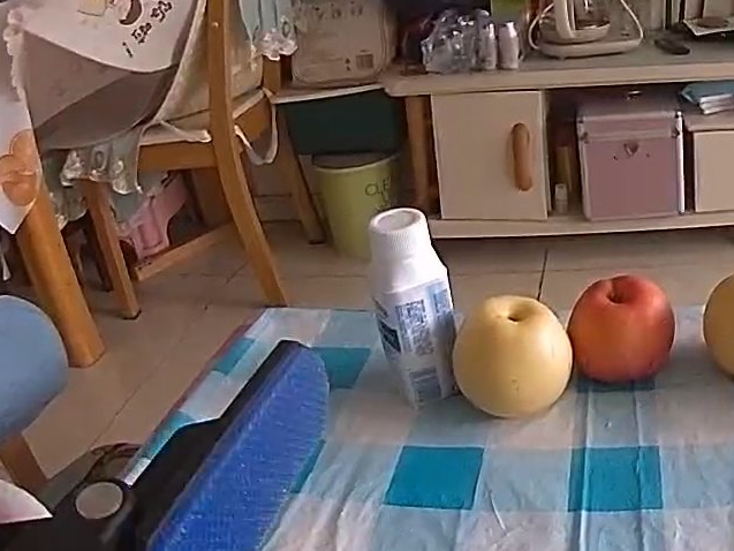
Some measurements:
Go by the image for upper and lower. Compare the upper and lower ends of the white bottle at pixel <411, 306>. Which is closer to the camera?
upper
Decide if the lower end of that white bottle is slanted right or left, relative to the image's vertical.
right
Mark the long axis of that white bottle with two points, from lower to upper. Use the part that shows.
<430, 403> and <395, 208>
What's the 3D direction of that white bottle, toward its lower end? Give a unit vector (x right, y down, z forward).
(0.17, 0.92, 0.36)
